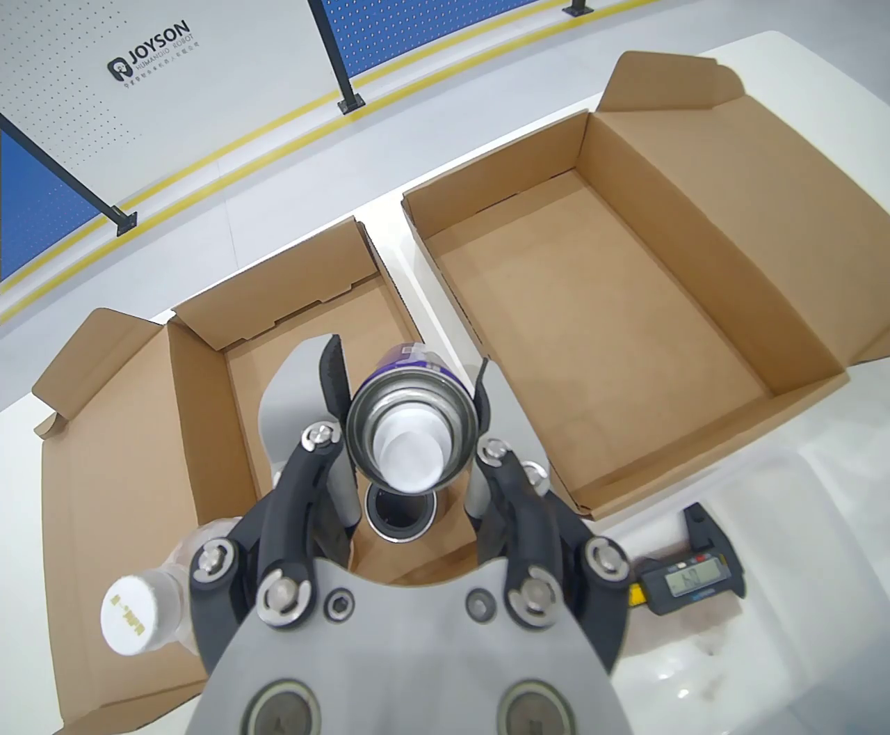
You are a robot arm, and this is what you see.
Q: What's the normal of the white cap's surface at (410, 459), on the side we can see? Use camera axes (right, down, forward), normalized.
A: [-0.03, -0.21, -0.98]
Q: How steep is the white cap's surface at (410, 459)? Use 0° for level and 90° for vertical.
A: 9°
